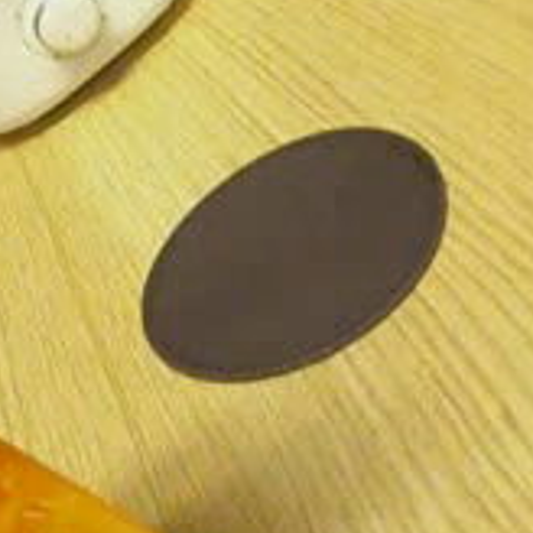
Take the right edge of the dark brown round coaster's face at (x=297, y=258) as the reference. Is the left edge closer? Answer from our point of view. no
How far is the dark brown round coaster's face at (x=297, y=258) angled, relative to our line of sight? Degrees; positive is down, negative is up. -35
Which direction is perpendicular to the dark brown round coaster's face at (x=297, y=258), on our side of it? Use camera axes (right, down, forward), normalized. [-0.37, -0.53, -0.76]
